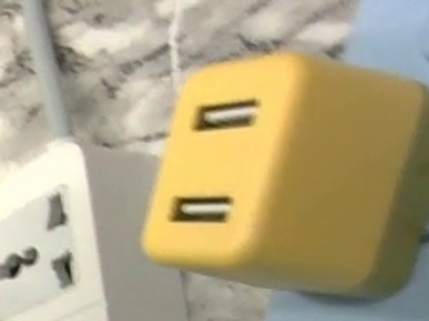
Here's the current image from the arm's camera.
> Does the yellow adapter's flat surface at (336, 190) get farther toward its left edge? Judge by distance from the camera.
no
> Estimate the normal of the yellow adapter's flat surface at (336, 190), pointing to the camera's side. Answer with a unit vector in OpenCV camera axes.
[0.76, 0.02, -0.65]
